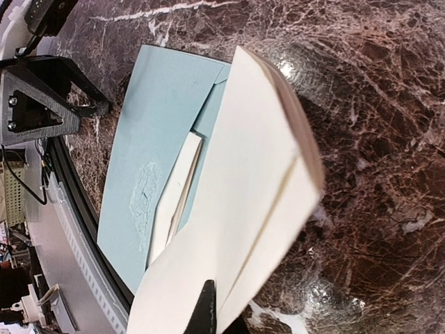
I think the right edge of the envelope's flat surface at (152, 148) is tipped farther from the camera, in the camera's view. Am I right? No.
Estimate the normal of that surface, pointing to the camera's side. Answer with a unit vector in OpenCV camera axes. x=-0.59, y=0.03, z=-0.81
